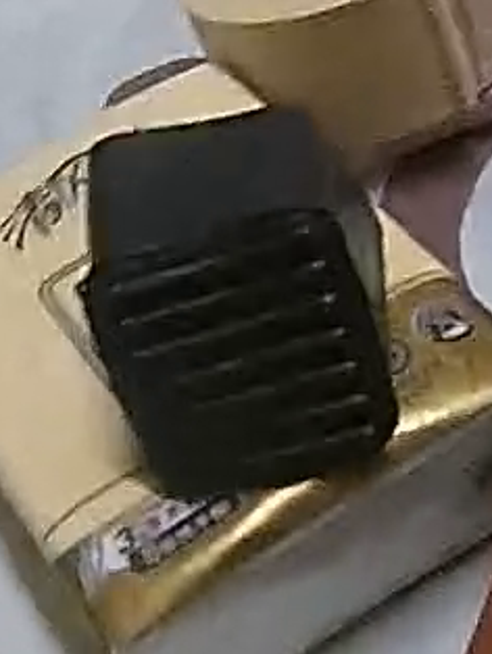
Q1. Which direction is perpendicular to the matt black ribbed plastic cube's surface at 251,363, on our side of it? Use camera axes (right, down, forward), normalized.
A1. [-0.05, 0.27, -0.96]

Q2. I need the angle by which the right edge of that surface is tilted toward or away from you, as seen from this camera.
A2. 3° toward

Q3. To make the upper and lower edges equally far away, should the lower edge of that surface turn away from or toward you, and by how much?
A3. turn it 18° toward me

